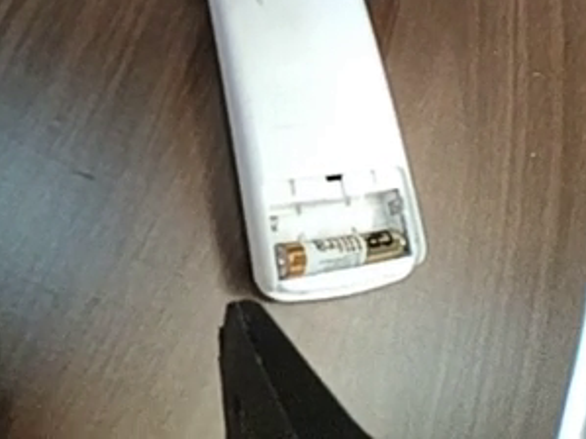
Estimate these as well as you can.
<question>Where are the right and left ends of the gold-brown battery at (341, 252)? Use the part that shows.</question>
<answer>(406, 239) and (276, 263)</answer>
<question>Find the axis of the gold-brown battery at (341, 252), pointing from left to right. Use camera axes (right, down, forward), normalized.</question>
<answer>(0.91, -0.11, 0.41)</answer>
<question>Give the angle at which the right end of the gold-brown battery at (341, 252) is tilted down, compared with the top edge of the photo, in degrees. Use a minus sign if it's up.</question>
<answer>-10</answer>
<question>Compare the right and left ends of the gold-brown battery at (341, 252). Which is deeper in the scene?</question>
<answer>the right end</answer>
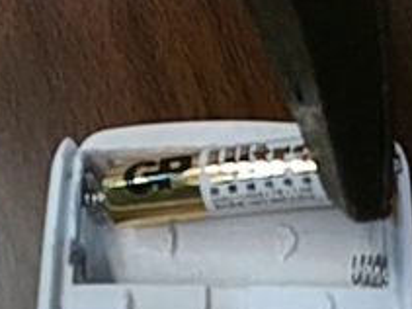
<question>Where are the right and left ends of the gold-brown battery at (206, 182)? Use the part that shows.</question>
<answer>(328, 174) and (84, 196)</answer>
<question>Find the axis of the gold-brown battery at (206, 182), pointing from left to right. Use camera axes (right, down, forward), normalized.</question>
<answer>(0.98, -0.10, -0.17)</answer>
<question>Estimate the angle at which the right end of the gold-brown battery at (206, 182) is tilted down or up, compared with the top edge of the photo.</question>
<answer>up by 5 deg</answer>
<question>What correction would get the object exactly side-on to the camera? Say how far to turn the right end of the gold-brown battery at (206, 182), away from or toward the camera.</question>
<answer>turn it away from the camera by 10 deg</answer>
